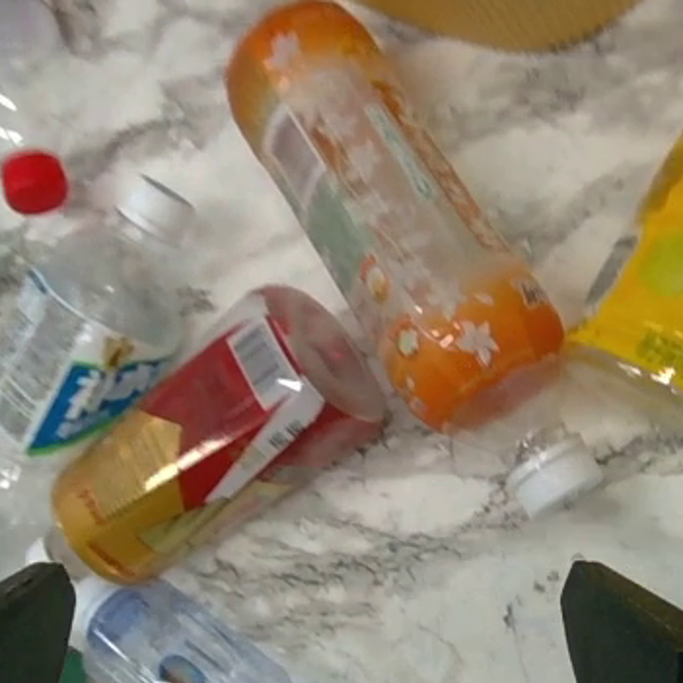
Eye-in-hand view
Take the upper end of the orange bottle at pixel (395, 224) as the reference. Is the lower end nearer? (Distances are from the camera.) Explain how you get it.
Ends: lower (510, 414); upper (267, 14)
Axis, upper to lower (right, down, forward): (0.45, 0.80, -0.40)
Result: Yes
